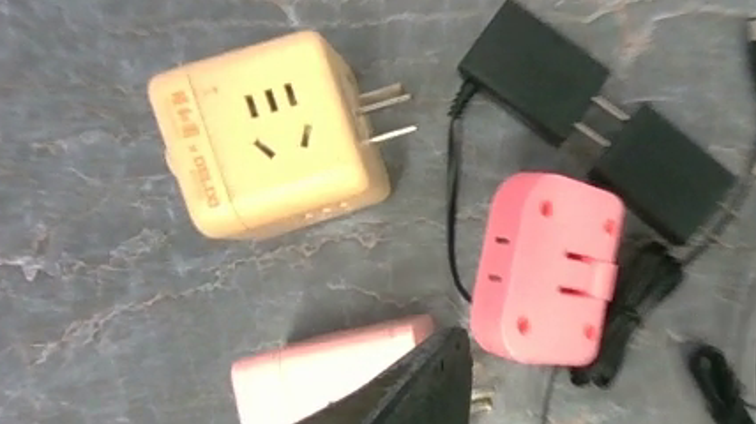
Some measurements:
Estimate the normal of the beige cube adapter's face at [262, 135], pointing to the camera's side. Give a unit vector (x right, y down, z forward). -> (-0.17, -0.06, -0.98)
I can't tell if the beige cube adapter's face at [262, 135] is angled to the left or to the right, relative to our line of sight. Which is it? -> Left.
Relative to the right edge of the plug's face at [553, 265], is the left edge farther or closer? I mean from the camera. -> Closer.
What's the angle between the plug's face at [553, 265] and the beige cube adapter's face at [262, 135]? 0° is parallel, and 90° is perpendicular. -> 41 deg.
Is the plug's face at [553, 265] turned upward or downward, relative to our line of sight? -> Down.
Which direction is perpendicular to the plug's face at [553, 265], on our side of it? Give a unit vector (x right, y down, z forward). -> (0.50, 0.11, -0.86)
